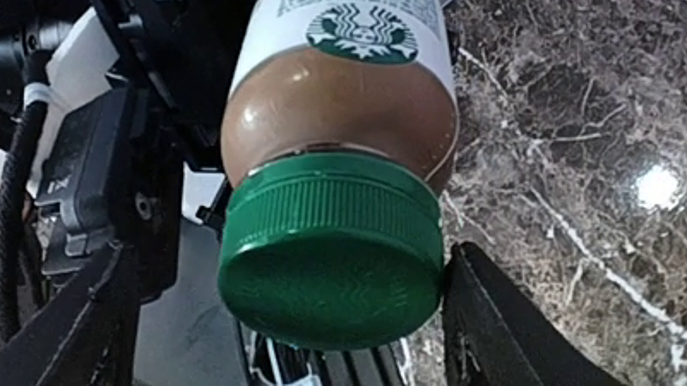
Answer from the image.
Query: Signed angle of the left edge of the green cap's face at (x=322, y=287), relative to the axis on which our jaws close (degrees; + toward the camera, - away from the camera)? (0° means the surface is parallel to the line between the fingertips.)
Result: -6
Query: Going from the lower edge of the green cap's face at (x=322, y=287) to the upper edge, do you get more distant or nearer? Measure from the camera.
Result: Nearer
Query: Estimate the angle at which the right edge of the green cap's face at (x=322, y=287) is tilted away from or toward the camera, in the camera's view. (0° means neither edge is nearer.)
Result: Toward by 6 deg
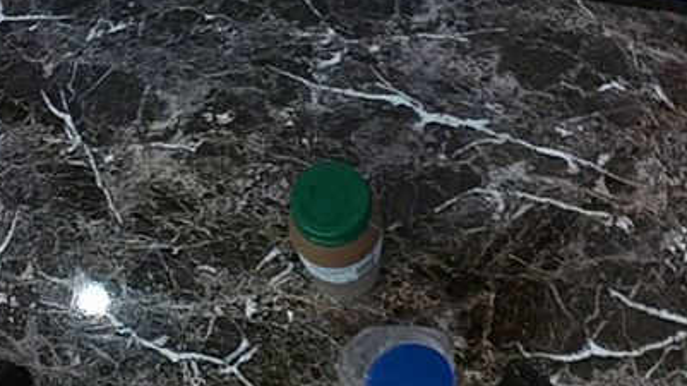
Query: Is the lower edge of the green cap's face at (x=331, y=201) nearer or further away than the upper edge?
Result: Nearer
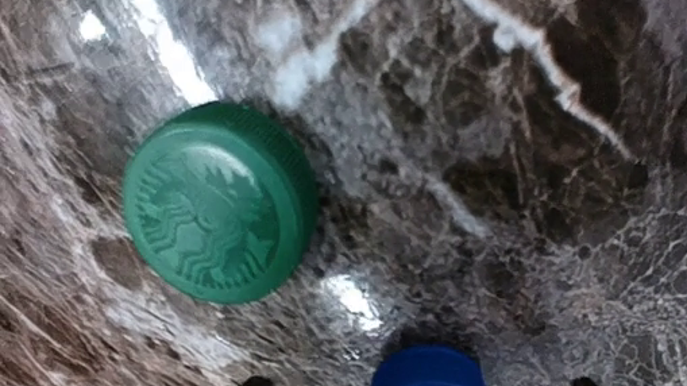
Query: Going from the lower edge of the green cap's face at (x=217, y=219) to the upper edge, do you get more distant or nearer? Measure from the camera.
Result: Nearer
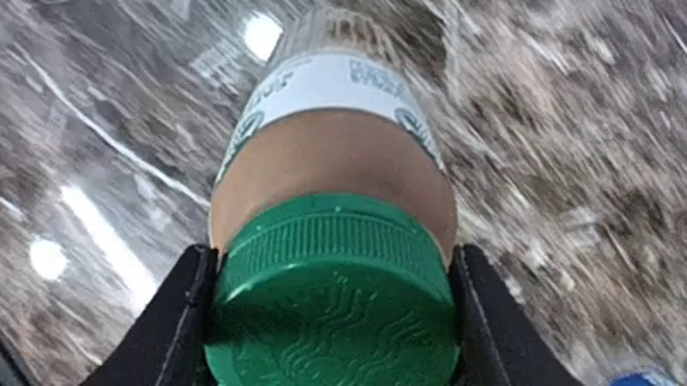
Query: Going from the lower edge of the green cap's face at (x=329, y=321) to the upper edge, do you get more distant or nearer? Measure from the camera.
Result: Nearer
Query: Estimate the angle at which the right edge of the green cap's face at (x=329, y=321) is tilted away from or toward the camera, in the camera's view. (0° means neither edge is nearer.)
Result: 0 deg
